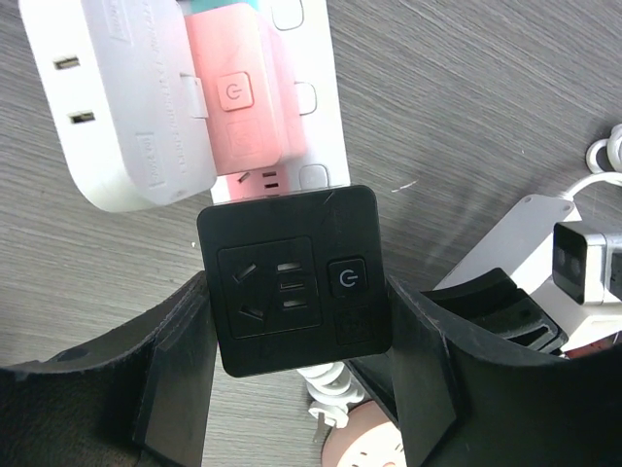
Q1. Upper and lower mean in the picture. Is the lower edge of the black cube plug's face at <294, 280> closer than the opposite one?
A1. No

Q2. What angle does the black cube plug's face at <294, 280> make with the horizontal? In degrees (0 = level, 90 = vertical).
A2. 15 degrees

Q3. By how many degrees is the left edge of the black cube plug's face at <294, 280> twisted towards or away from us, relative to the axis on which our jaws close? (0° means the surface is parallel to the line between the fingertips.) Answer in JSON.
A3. {"direction": "towards", "degrees": 3}

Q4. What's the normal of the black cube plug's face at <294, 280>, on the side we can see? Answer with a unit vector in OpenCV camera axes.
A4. x=0.06, y=0.14, z=-0.99

